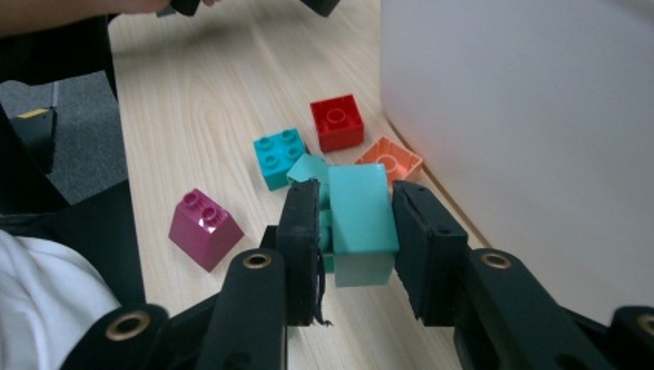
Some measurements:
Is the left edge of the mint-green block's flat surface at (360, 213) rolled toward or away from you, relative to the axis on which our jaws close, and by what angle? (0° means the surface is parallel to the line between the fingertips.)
Away by 1 degree
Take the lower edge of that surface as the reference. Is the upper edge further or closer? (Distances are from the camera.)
Further
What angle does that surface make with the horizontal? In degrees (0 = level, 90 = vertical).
5 degrees
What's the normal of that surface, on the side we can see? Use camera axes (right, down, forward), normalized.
x=0.00, y=-0.55, z=-0.83
